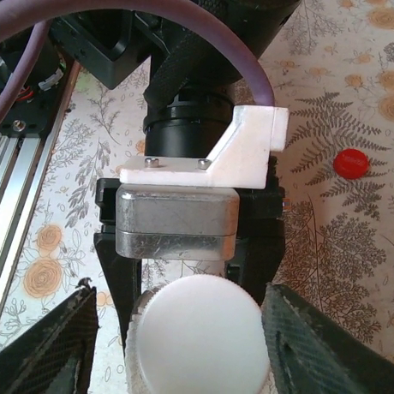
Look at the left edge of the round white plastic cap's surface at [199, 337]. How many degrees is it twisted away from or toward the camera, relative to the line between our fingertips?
Toward by 2°.
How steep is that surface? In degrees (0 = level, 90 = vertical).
14°.
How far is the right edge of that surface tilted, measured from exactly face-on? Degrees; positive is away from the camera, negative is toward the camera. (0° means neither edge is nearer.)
5
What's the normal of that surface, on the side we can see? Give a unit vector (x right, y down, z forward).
[0.09, -0.26, -0.96]
